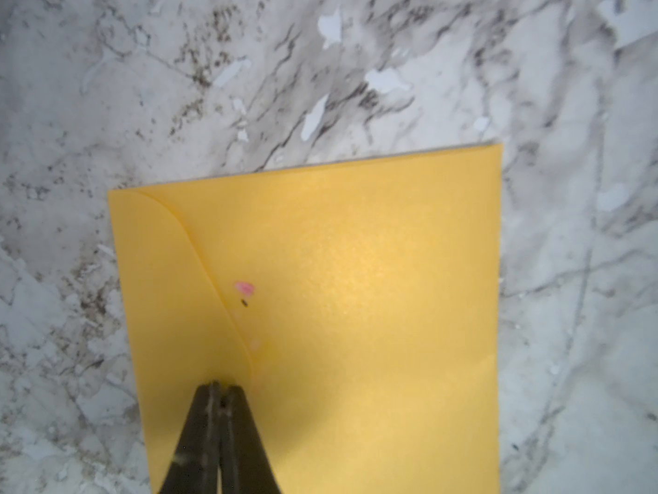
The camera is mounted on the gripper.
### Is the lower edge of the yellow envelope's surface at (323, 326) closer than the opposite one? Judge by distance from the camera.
No

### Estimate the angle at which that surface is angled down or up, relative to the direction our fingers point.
19 degrees up

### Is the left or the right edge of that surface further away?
Right

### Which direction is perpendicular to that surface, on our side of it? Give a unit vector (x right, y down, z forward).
[0.30, 0.22, -0.93]

